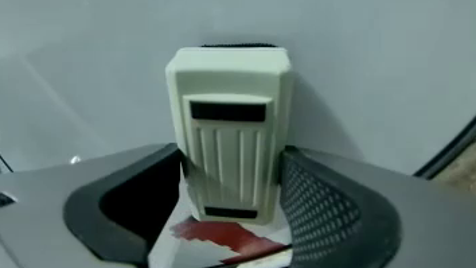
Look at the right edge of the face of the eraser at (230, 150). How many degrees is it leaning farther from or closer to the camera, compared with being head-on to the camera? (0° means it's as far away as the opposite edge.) Closer by 5 degrees.
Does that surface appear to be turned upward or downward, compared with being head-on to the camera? Down.
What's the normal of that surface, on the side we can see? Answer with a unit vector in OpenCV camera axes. [-0.04, 0.61, -0.80]
